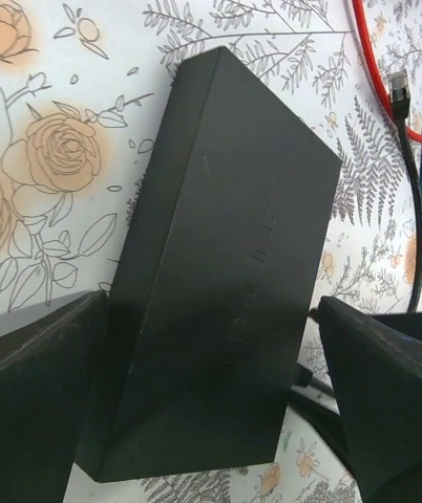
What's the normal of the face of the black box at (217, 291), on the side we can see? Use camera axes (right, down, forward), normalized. (0.70, 0.09, -0.71)
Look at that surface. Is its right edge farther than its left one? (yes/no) yes
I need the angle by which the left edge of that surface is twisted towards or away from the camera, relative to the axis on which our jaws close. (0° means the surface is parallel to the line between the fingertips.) 45° towards
